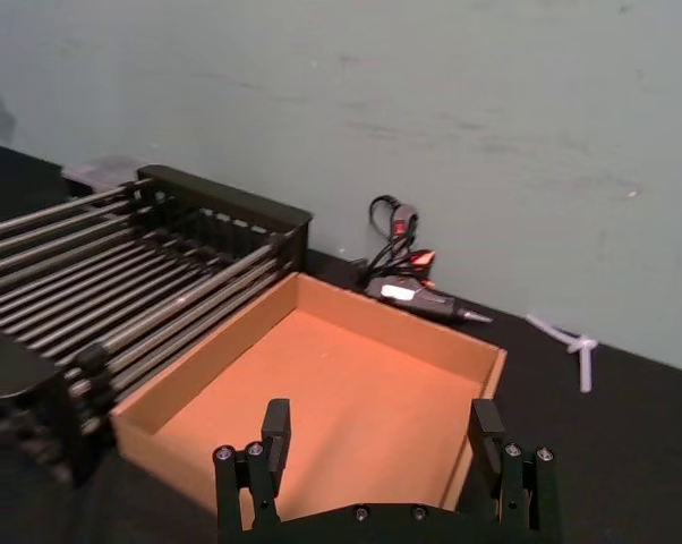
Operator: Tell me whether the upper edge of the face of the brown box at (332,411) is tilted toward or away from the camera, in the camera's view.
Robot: Away
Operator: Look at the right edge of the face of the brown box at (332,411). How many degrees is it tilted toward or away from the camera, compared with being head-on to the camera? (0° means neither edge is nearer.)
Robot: 5 degrees away
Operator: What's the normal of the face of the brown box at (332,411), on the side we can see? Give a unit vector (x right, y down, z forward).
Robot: x=0.08, y=-0.86, z=-0.51
